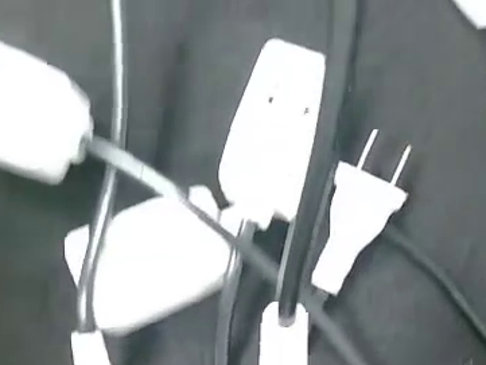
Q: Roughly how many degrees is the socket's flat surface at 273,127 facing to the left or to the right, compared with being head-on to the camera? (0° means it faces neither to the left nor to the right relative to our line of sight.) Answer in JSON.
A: {"direction": "left", "degrees": 6}
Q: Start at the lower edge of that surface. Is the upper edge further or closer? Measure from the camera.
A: Further.
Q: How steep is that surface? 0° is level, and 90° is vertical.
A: 6°.
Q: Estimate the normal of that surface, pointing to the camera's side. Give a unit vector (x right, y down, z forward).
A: x=-0.15, y=-0.31, z=-0.94
